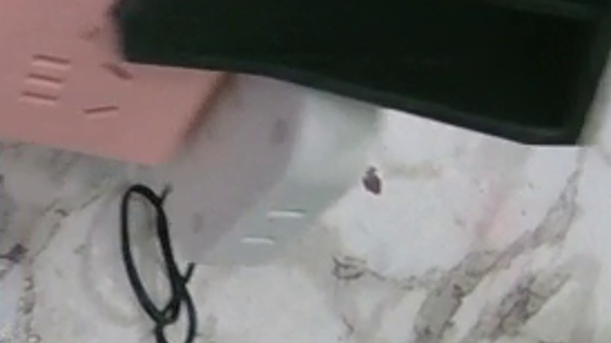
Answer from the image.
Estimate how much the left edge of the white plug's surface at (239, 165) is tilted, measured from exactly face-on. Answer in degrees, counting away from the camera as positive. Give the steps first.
Normal (right, down, forward): (-0.84, -0.02, -0.54)
Result: 61
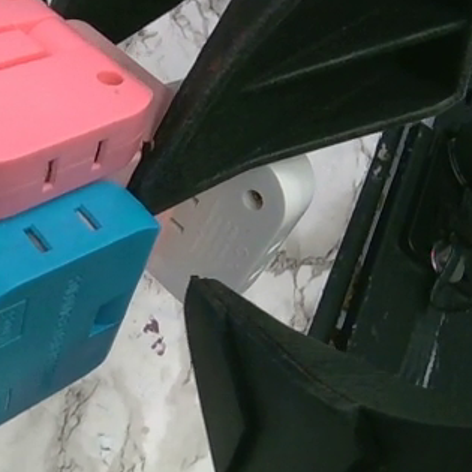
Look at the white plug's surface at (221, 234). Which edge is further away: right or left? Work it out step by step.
Normal (right, down, forward): (-0.50, 0.45, -0.74)
Result: left
